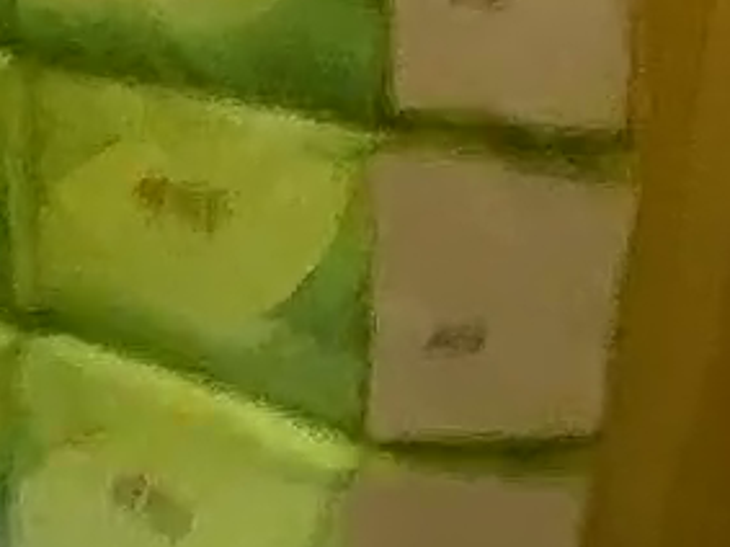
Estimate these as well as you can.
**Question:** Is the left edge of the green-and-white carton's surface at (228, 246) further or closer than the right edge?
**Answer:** further

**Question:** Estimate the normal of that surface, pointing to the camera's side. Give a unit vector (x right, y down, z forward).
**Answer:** [-0.68, -0.01, -0.73]

